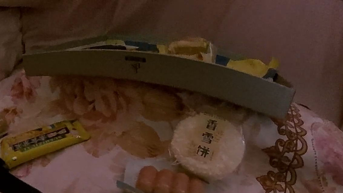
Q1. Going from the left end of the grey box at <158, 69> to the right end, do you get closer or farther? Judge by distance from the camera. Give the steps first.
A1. Ends: right <290, 108>; left <21, 65>
Axis, left to right (right, down, forward): x=0.95, y=0.20, z=-0.22
Result: Closer

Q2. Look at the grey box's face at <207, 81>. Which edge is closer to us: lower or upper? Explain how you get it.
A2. Normal (right, down, forward): x=-0.27, y=0.34, z=-0.90
Result: The upper edge

